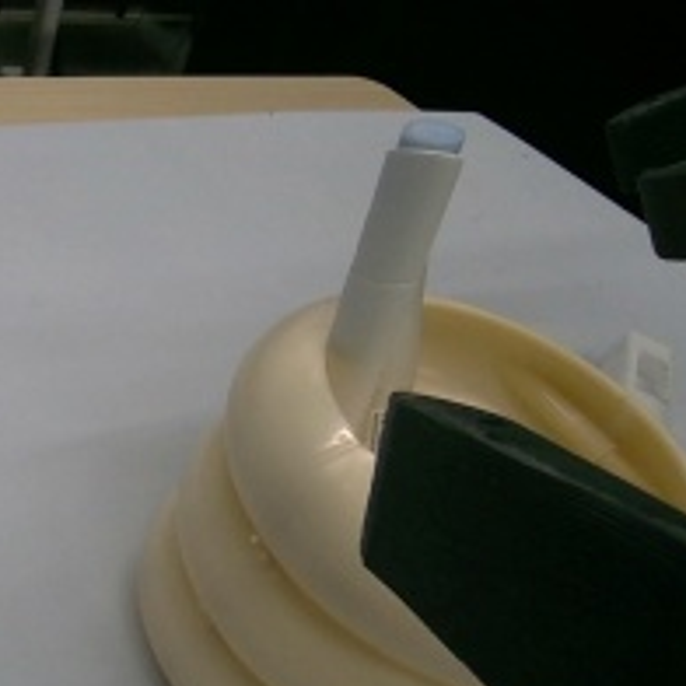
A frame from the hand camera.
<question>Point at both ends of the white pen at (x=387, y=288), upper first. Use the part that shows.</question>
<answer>(x=429, y=119) and (x=348, y=442)</answer>
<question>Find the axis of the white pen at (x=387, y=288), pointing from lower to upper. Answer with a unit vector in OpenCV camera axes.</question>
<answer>(0.15, -0.83, -0.54)</answer>
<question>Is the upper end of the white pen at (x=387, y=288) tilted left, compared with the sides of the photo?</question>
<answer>no</answer>
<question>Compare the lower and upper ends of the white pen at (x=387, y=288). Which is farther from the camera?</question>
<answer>lower</answer>
